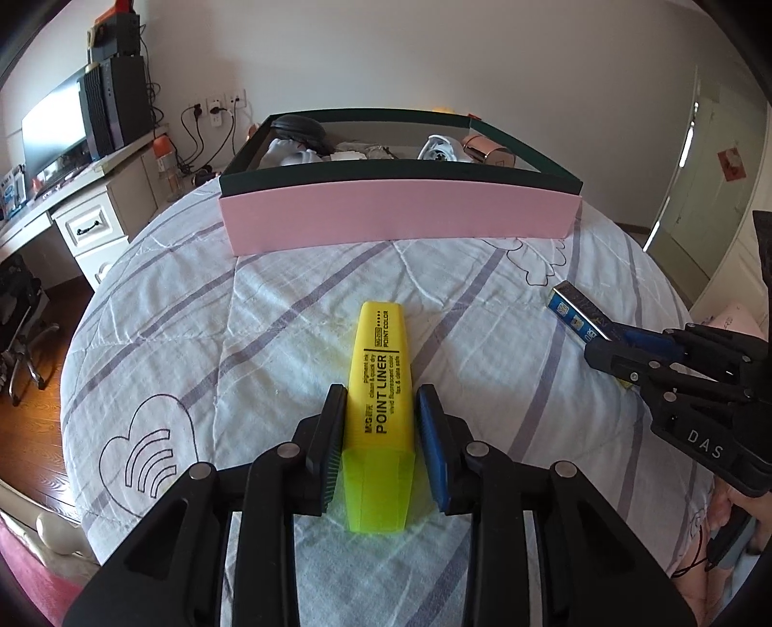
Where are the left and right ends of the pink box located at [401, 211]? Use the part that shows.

[221, 229] and [581, 219]

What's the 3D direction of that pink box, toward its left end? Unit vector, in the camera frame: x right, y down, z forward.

(-0.98, 0.10, -0.18)

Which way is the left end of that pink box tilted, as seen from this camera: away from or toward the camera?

Toward the camera.

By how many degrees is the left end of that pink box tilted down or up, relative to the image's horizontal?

2° down.

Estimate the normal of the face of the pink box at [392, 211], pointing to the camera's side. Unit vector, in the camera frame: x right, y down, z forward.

(0.20, 0.72, -0.67)

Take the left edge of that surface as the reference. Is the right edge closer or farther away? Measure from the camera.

Farther away.

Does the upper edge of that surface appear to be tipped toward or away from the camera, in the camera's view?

Toward the camera.

